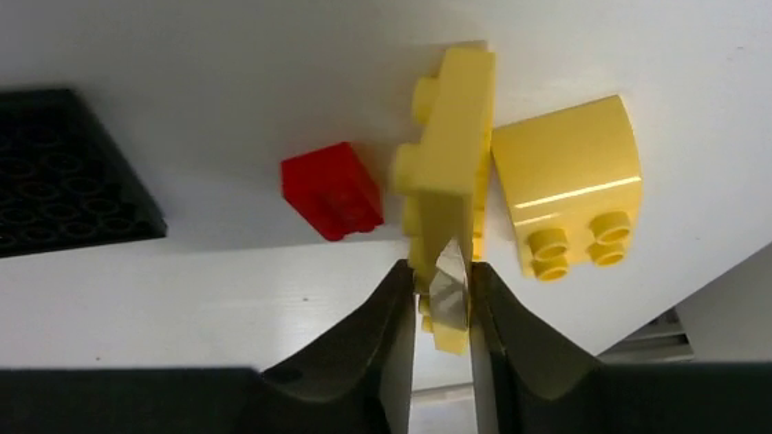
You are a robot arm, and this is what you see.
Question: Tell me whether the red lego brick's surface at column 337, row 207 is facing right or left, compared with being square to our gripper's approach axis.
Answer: Right.

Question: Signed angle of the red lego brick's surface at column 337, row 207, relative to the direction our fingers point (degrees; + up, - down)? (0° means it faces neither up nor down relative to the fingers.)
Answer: -7

